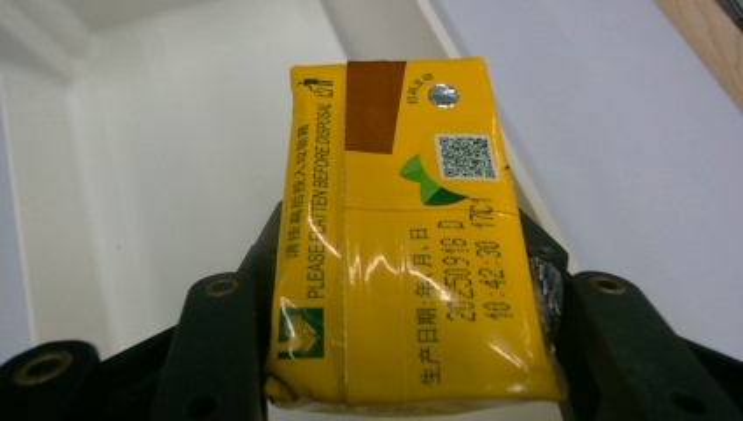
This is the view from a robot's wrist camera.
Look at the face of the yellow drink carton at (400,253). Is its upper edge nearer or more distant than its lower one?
More distant.
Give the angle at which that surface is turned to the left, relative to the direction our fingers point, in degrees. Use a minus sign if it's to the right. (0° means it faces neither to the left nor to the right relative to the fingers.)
3
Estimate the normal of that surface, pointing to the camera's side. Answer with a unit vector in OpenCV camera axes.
x=-0.03, y=-0.39, z=-0.92
